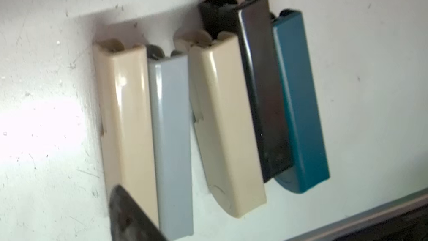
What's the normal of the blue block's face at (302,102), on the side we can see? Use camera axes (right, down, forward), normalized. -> [0.68, 0.33, -0.66]
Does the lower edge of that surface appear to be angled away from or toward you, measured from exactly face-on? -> away
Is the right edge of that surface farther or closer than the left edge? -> farther
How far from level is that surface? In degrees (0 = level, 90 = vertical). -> 2°
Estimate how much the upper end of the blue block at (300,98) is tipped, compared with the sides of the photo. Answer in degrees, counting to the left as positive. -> 9
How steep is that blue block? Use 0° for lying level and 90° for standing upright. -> 0°
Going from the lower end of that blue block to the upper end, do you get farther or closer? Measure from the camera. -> closer
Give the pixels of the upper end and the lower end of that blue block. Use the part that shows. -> (286,10) and (317,196)
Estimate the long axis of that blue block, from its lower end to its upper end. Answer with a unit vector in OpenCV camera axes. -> [-0.13, -0.83, -0.54]
